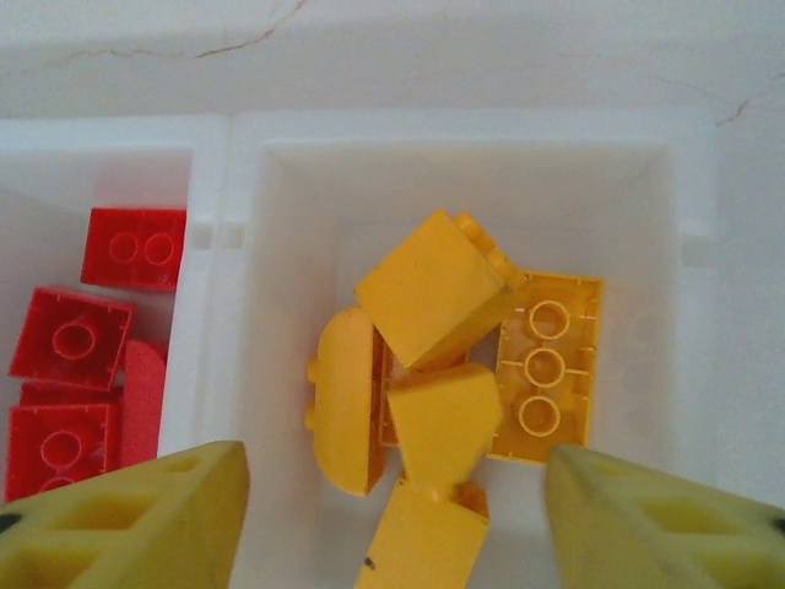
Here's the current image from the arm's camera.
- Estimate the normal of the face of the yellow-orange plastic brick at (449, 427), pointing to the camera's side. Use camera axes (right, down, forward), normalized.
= (-0.09, 0.04, -1.00)
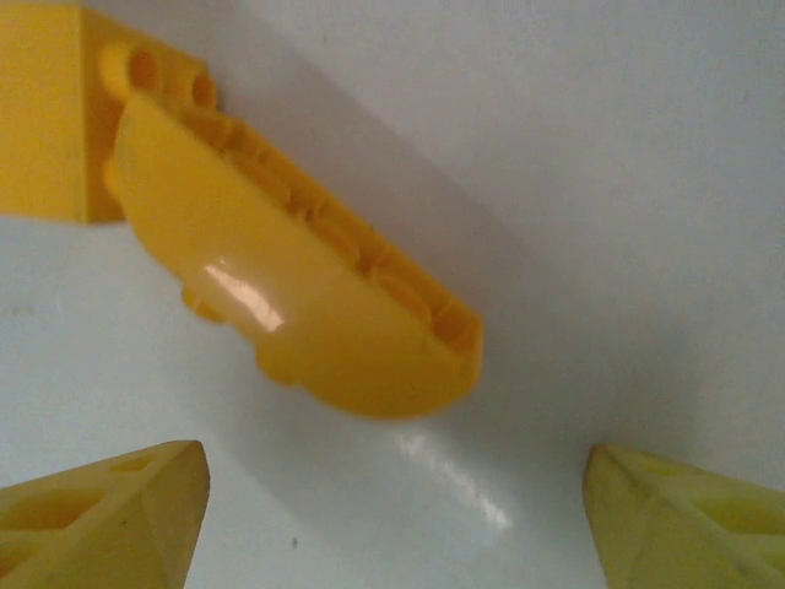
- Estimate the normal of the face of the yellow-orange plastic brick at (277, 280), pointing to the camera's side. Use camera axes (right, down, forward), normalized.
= (-0.21, 0.21, -0.95)
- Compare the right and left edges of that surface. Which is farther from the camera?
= The left edge.
